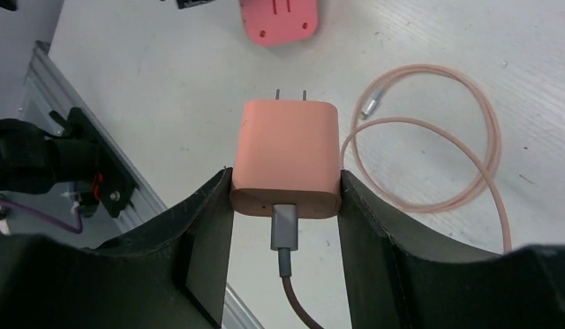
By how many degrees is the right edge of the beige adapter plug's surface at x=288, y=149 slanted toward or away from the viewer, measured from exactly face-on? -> 0 degrees
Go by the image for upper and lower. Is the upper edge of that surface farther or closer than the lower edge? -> farther
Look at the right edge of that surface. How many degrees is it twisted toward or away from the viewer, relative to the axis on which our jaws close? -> 0 degrees
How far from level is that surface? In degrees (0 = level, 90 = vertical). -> 47 degrees
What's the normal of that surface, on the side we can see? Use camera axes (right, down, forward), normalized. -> (-0.01, -0.51, -0.86)
